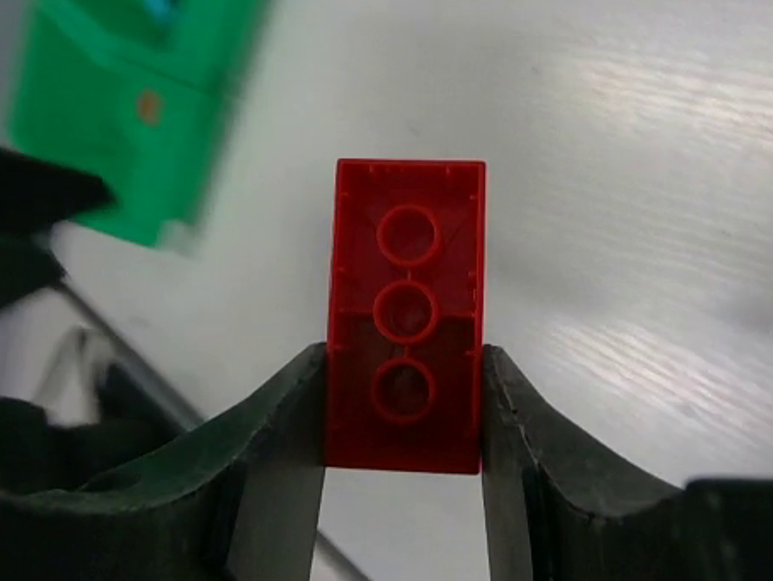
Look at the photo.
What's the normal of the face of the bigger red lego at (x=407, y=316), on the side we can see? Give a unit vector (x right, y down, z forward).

(-0.13, -0.14, -0.98)

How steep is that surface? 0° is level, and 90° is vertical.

36 degrees

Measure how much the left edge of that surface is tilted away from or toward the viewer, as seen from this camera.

away from the viewer by 6 degrees

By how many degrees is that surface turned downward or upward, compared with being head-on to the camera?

upward by 6 degrees

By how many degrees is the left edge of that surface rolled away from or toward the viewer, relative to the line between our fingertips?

away from the viewer by 3 degrees

